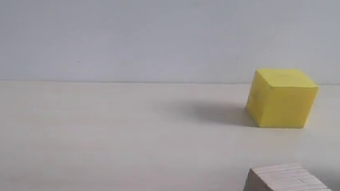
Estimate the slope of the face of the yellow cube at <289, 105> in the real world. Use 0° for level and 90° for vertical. 85 degrees
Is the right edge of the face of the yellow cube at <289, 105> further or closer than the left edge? Further
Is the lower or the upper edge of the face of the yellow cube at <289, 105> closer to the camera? Upper
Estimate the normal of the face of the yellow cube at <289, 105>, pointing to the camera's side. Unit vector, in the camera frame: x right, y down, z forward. x=0.13, y=0.49, z=-0.86
